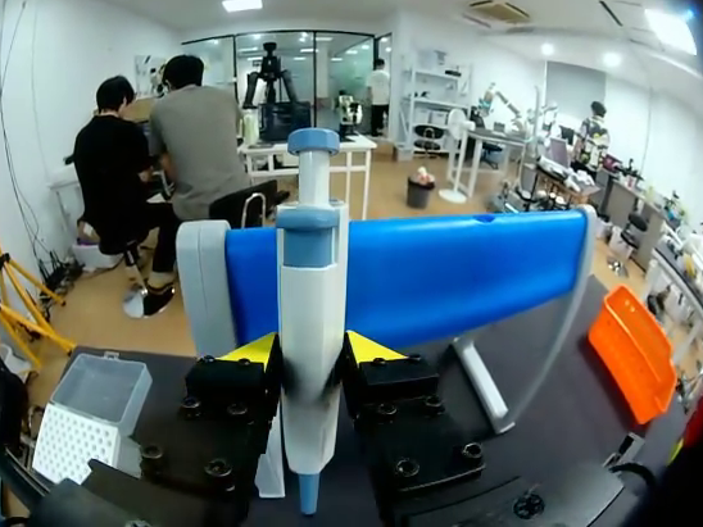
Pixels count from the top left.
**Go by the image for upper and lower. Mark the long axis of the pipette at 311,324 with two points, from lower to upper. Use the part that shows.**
306,513 and 314,128

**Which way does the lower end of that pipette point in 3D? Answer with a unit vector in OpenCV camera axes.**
[-0.04, 0.98, 0.18]

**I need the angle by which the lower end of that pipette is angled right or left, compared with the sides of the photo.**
Left by 1°.

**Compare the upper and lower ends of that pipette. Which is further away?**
The lower end.

